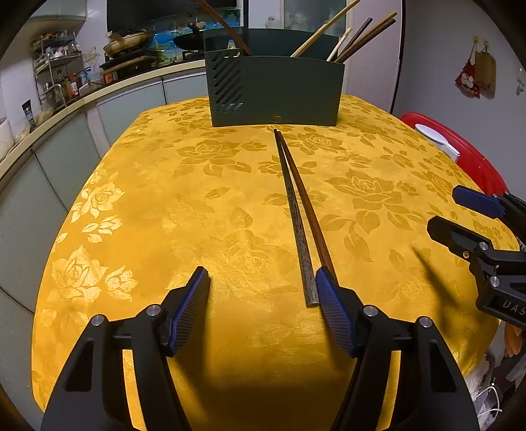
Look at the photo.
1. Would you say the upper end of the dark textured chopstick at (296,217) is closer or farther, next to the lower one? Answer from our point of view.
farther
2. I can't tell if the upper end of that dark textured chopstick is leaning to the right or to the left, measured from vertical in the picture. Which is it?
left
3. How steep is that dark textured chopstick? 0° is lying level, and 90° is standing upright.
1°
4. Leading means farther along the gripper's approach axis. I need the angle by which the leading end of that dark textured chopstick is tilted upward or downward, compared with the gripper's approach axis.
up by 31°
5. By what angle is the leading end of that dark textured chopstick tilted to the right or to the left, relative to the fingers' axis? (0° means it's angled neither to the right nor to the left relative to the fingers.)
left by 2°
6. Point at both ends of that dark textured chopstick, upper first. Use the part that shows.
(274,130) and (313,306)
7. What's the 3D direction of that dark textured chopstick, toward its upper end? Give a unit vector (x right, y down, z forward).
(-0.05, -0.71, 0.70)
